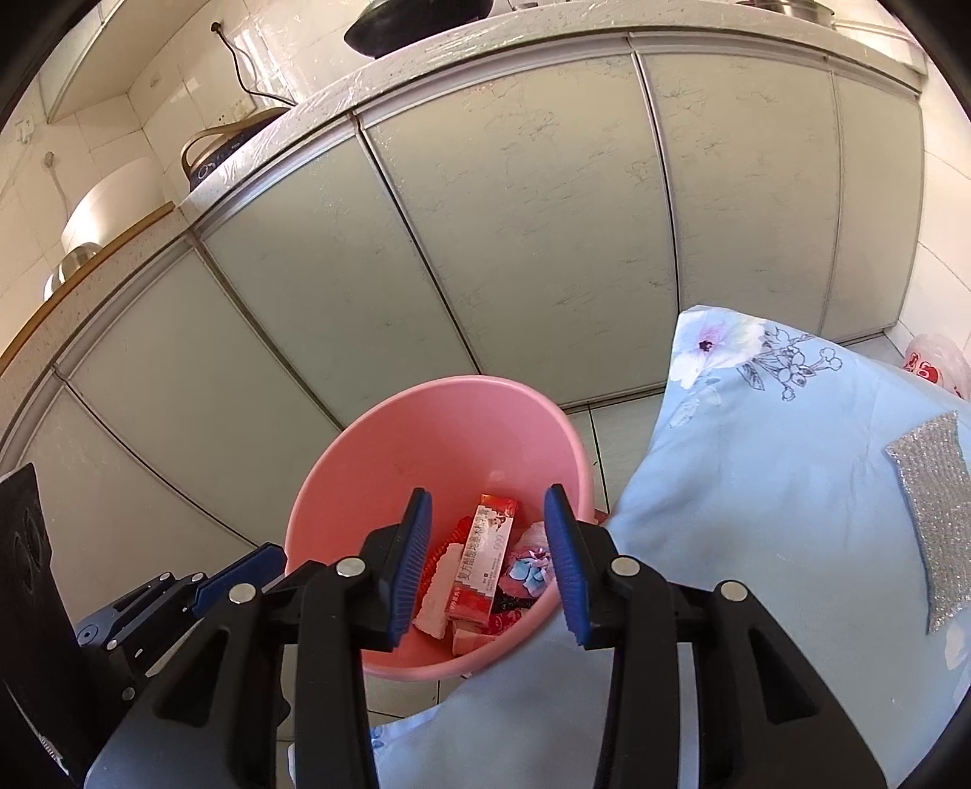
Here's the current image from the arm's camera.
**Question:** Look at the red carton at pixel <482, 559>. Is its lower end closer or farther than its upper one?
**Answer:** Closer

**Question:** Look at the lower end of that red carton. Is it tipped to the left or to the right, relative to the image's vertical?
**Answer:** To the left

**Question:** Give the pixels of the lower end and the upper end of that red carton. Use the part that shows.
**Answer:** <464, 622> and <499, 496>

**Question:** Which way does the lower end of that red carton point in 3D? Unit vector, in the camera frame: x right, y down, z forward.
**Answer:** [-0.24, 0.66, -0.72]

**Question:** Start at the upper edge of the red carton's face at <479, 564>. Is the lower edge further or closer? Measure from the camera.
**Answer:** Closer

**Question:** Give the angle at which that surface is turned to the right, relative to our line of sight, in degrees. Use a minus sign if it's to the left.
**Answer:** -4

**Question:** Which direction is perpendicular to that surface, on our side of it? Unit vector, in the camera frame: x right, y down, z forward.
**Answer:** [-0.05, -0.74, -0.67]

